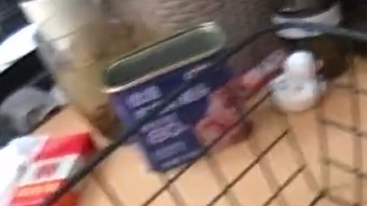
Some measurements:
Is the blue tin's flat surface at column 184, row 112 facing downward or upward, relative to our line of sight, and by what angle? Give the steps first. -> Normal (right, down, forward): [0.16, 0.49, -0.86]
Result: down by 31 degrees
